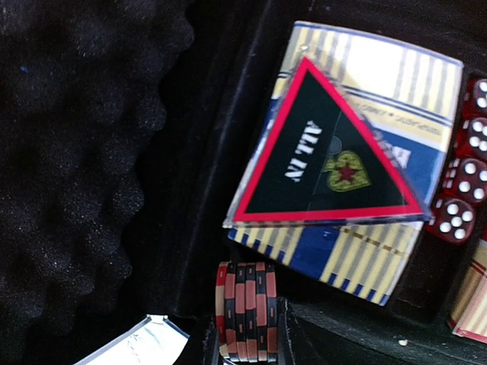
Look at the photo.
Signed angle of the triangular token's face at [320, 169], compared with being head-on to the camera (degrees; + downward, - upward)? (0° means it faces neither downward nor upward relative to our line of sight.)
-3
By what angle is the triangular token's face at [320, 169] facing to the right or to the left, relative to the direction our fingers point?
25 deg to the left
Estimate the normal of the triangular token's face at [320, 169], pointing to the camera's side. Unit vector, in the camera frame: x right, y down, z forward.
x=-0.39, y=0.00, z=-0.92
